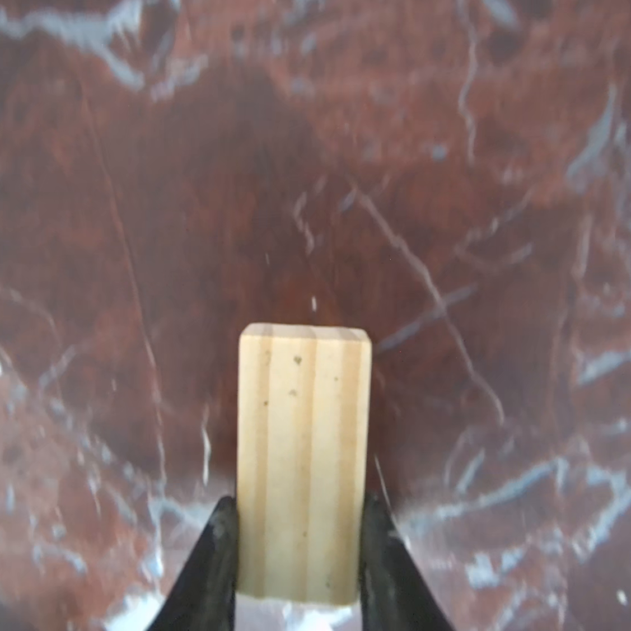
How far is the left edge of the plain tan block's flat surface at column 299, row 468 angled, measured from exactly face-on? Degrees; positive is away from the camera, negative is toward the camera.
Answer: 4
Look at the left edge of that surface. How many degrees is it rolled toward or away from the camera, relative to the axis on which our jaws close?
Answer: 5° away
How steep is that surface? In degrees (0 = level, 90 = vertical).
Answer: 2°
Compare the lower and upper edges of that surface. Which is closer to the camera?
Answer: Upper
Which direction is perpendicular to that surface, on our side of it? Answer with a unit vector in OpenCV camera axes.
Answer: [-0.03, 0.13, -0.99]
